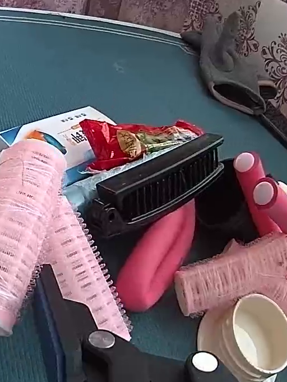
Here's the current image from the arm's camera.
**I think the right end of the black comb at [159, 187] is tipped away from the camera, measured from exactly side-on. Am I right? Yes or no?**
Yes.

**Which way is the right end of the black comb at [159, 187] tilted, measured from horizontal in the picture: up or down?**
Up.

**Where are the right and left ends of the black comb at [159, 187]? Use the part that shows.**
[227, 144] and [88, 227]

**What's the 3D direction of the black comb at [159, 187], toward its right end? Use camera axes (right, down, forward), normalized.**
x=0.70, y=-0.38, z=0.61

